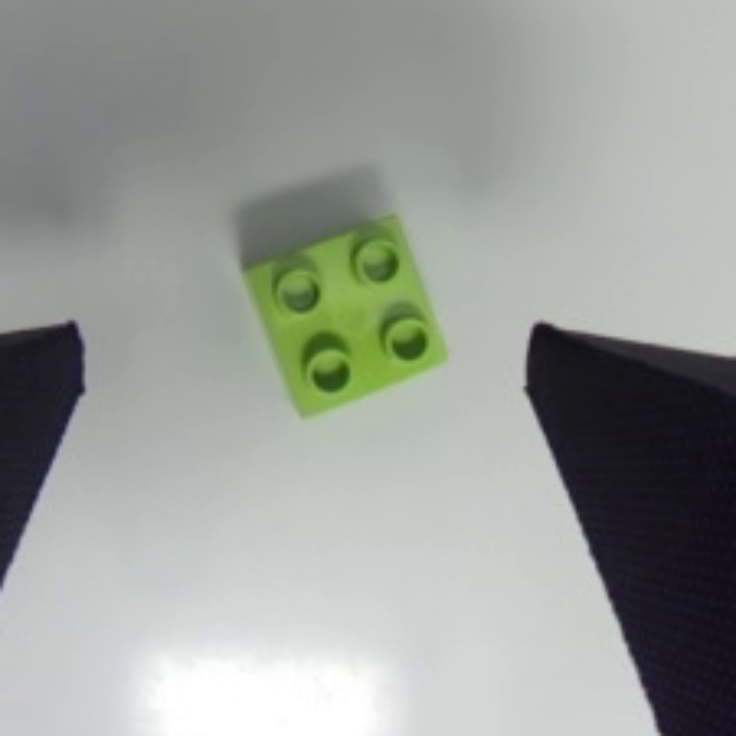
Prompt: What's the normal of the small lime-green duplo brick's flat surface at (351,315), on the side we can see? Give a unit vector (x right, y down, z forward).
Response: (0.24, 0.07, -0.97)

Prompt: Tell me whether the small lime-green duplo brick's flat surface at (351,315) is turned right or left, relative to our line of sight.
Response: right

